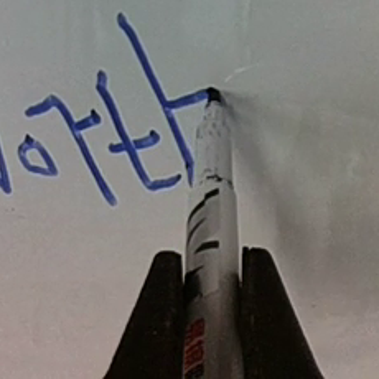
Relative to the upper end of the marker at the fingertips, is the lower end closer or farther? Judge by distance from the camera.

closer

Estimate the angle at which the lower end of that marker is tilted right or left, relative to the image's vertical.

left by 1°

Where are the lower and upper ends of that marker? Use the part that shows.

column 211, row 378 and column 214, row 88

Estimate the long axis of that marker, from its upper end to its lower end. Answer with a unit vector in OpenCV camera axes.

x=-0.04, y=0.57, z=-0.82

